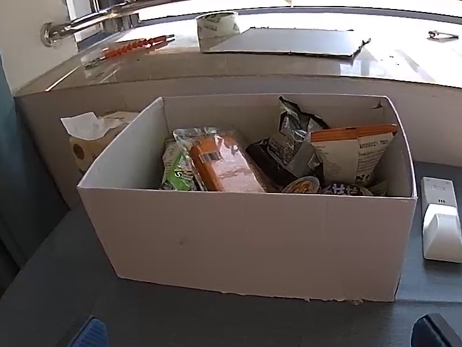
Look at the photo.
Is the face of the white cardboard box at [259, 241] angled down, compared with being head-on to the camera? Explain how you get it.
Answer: Normal (right, down, forward): [-0.25, 0.56, -0.79]
Result: yes
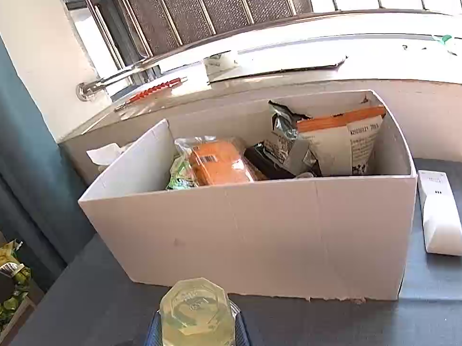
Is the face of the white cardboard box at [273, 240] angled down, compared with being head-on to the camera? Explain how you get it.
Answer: Normal (right, down, forward): [-0.29, 0.53, -0.80]
Result: yes
